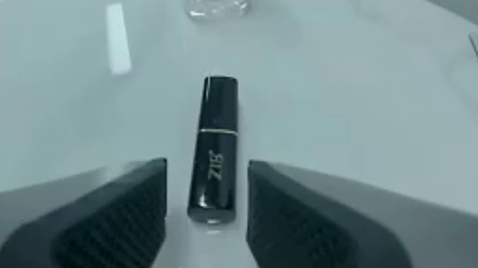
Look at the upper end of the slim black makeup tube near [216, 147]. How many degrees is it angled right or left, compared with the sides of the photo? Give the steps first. Ends: upper [221, 77]; lower [211, 222]
Result: right by 4°
